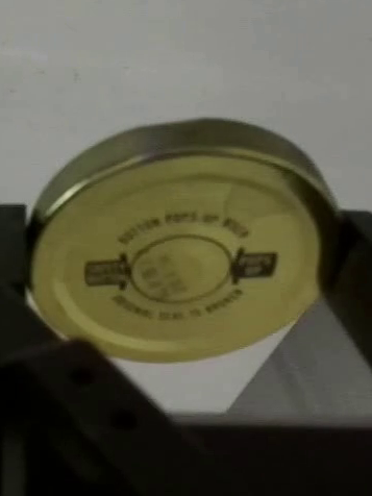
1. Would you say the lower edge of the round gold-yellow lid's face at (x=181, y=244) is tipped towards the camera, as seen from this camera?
No
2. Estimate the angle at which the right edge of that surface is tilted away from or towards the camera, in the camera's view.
Away by 14°
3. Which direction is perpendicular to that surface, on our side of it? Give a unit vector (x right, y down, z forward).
[0.20, 0.57, -0.80]
